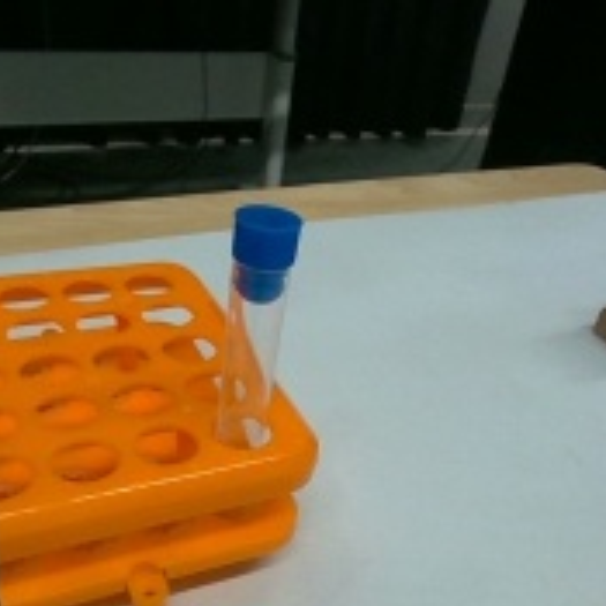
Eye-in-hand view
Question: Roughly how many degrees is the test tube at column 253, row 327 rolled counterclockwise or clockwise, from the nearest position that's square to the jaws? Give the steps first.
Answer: Ends: lower column 238, row 445; upper column 269, row 205
Axis, upper to lower (right, down, forward): (-0.15, 0.84, 0.52)
Fingers: (-0.02, -0.16, 0.99)
Result: Clockwise by 9 deg

